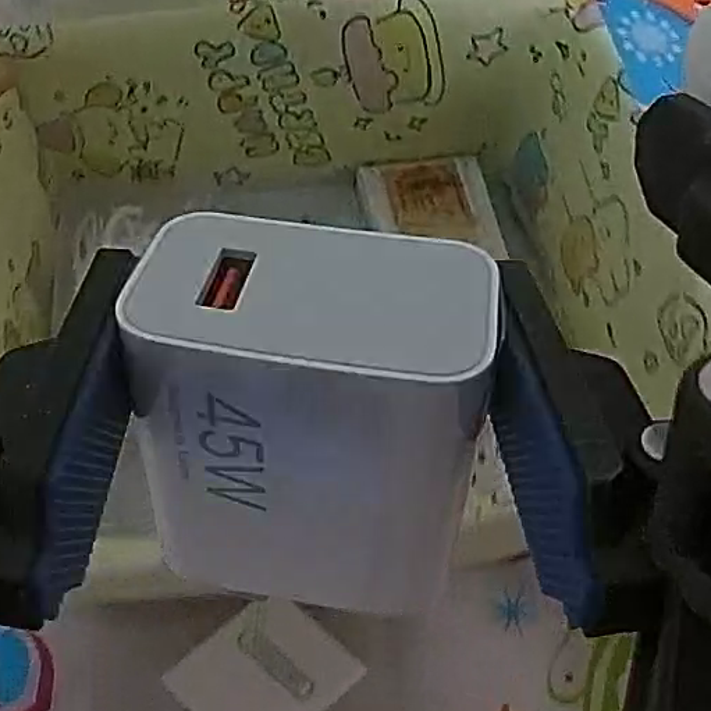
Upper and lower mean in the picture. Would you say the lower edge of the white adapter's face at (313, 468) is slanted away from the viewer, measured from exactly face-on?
yes
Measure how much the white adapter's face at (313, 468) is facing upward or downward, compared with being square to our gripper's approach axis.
3 degrees downward
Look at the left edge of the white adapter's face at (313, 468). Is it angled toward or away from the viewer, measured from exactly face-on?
away from the viewer
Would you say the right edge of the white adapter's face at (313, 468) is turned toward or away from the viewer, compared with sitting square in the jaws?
toward the viewer
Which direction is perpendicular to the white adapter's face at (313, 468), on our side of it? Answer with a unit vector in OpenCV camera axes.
(-0.15, 0.61, -0.78)
